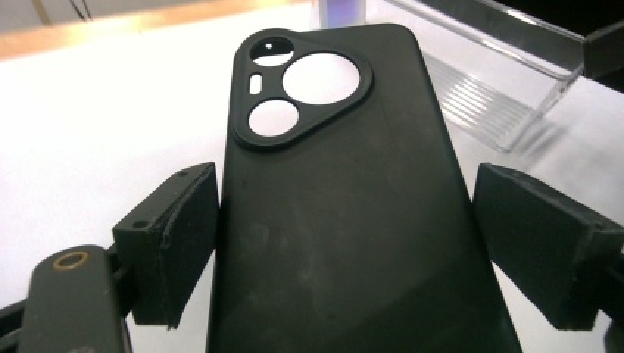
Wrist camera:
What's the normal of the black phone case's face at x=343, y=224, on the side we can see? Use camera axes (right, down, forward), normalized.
x=-0.08, y=-0.45, z=-0.89
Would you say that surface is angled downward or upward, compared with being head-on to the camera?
upward
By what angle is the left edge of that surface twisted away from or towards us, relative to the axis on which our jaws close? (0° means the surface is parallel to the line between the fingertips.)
5 deg away from us
